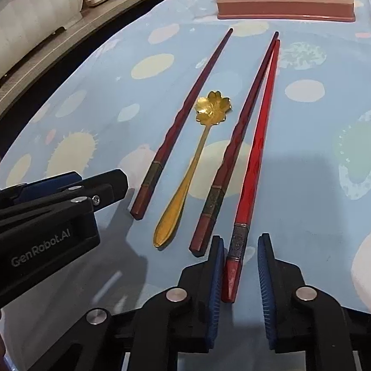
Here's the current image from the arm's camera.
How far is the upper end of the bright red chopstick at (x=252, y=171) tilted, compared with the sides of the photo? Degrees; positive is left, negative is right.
-11
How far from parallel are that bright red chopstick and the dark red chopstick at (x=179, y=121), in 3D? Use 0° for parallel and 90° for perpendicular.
2 degrees
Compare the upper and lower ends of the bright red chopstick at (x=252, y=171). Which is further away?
Upper
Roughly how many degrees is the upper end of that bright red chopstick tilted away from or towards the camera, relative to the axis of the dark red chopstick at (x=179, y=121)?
1 degree away
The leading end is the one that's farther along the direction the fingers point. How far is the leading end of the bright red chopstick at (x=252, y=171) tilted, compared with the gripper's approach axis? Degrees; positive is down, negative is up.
-42
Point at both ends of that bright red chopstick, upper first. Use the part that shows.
(x=278, y=39) and (x=225, y=302)
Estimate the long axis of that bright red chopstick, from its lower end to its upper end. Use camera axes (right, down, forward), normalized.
[0.29, -0.83, 0.47]
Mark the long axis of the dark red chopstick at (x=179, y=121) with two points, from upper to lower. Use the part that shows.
(x=232, y=28) and (x=134, y=218)
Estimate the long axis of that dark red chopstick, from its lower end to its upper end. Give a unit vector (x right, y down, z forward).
[0.32, -0.84, 0.45]
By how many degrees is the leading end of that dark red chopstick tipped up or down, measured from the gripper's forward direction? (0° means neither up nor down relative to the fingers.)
43 degrees up
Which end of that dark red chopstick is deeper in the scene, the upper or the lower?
Upper
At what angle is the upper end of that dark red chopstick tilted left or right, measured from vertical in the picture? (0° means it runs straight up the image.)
27 degrees right
